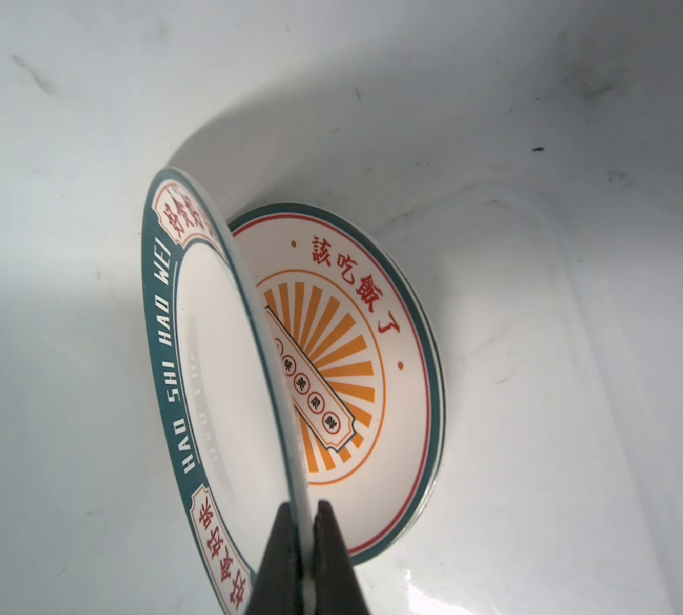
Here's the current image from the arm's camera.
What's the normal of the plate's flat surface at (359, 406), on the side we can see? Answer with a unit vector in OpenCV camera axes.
[-0.55, 0.05, -0.83]
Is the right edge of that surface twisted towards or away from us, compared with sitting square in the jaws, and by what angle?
41° towards us
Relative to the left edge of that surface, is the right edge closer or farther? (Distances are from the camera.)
closer
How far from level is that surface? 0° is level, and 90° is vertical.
2°
